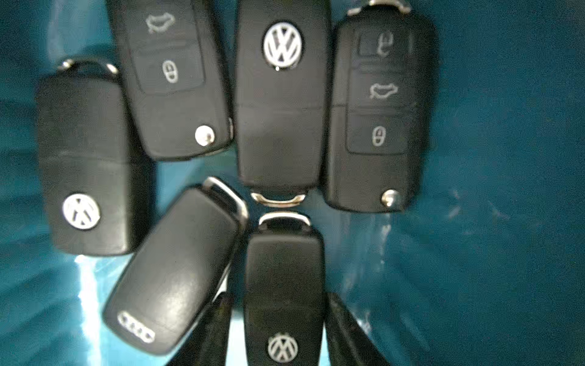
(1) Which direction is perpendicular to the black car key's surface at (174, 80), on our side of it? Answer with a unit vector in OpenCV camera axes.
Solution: x=0.05, y=0.19, z=-0.98
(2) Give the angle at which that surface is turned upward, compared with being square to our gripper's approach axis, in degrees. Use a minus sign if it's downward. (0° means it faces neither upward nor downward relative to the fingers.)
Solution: 15
